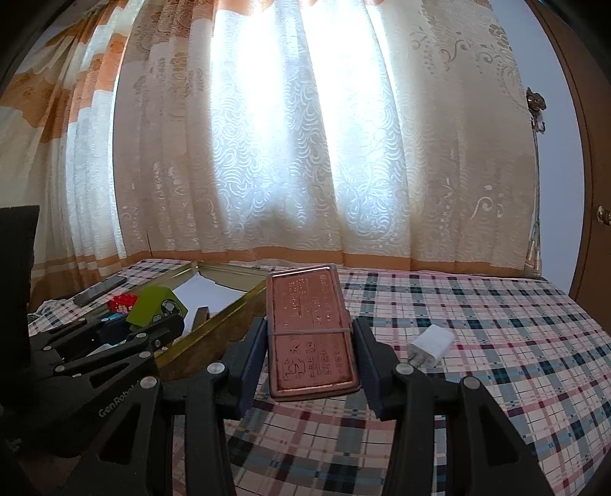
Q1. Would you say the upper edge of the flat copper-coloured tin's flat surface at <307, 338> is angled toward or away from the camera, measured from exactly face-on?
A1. away

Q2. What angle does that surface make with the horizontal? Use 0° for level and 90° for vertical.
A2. 28 degrees

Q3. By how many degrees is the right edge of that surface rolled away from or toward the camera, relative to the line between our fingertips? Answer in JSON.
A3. {"direction": "toward", "degrees": 7}

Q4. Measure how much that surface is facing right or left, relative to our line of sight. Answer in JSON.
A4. {"direction": "left", "degrees": 8}

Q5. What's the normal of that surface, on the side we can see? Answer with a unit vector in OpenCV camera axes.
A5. x=-0.13, y=-0.71, z=-0.69

